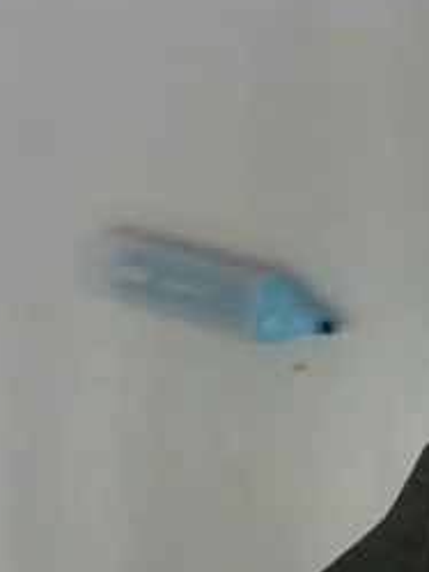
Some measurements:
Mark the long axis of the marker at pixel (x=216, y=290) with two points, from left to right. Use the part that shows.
(x=85, y=250) and (x=336, y=327)

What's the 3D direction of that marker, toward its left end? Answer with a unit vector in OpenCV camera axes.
[-0.82, -0.26, 0.52]

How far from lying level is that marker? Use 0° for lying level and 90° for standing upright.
2 degrees

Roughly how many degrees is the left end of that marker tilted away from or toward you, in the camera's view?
32 degrees away from me

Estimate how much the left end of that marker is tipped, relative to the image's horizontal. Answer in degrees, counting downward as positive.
-17

